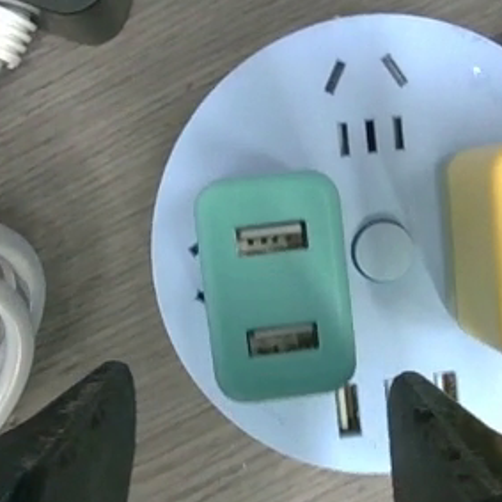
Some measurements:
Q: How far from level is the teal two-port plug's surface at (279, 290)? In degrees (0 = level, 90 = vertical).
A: 1 degree.
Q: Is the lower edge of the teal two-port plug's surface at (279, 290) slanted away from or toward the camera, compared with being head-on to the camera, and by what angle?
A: 7 degrees away.
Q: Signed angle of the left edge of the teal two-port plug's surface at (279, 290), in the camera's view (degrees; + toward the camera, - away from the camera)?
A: 2
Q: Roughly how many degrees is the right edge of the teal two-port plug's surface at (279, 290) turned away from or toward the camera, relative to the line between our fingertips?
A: 2 degrees away.
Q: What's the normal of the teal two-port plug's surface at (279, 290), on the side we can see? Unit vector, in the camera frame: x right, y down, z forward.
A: x=0.01, y=0.08, z=-1.00
